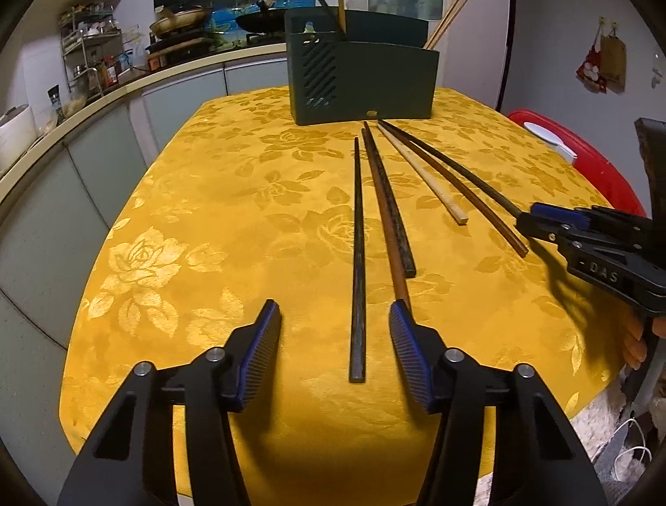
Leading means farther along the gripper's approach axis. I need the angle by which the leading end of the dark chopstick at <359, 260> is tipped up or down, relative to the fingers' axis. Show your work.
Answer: Ends: upper <356, 137>; lower <357, 382>
Axis, lower to upper (right, down, forward): [0.06, -0.75, 0.66]
Fingers: [-0.01, -0.30, 0.95]
Result: 31 deg up
